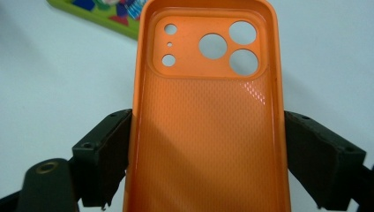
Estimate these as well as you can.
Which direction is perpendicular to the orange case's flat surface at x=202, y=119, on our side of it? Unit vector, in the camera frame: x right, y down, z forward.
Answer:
(0.00, -0.26, -0.97)
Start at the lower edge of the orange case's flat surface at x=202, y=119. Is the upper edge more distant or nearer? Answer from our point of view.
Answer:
More distant
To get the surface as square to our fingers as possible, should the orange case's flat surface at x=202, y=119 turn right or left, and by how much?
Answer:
0 degrees
